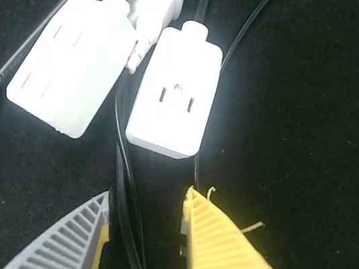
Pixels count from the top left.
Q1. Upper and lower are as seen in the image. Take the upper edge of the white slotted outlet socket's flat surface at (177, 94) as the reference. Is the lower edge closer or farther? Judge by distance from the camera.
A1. closer

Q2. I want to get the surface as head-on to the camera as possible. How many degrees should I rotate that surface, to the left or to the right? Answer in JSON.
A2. {"turn": "left", "degrees": 15}

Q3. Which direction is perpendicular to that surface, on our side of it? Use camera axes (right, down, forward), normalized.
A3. x=0.26, y=-0.18, z=-0.95

